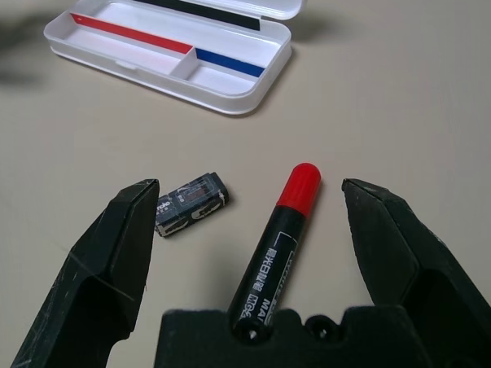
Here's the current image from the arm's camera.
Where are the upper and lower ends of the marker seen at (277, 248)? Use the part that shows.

(310, 164) and (240, 338)

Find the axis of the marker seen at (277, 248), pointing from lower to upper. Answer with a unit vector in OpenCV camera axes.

[0.40, -0.79, 0.47]

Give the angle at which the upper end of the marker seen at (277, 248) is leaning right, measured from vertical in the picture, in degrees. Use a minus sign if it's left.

22

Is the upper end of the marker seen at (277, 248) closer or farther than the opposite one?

Farther.

